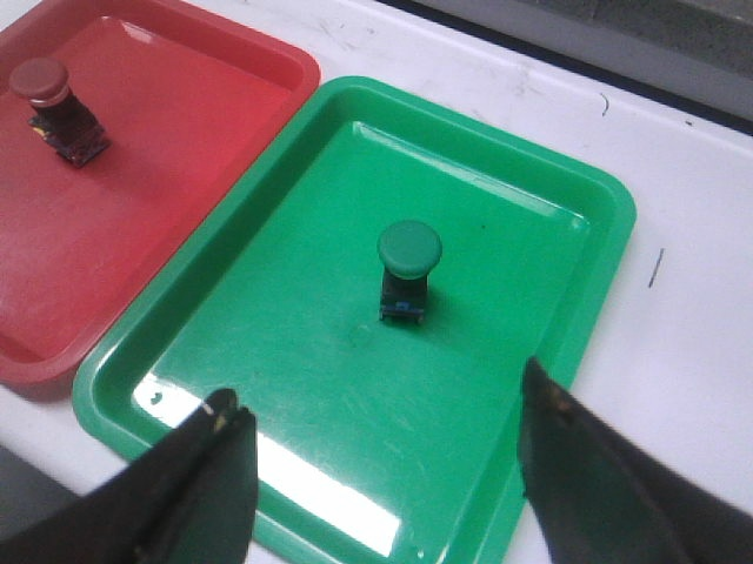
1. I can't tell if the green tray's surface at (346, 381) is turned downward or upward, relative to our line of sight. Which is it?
upward
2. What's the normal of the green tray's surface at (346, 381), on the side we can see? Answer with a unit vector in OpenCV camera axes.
(0.04, -0.48, -0.88)
